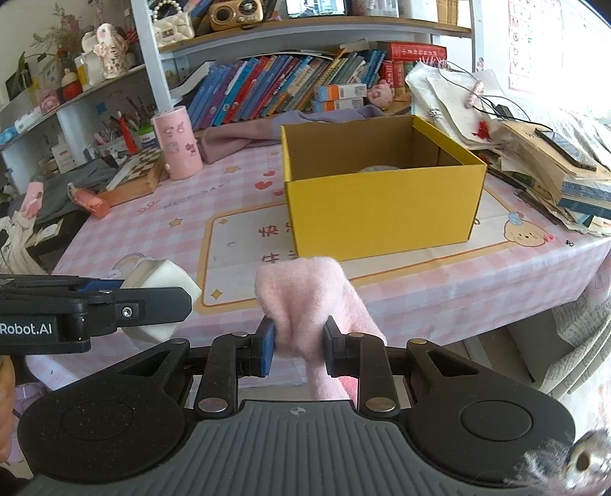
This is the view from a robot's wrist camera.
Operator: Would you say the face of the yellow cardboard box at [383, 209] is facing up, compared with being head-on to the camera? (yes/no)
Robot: no
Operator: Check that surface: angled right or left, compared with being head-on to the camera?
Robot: right
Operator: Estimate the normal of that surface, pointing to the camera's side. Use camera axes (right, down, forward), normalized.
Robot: x=0.10, y=0.65, z=-0.75
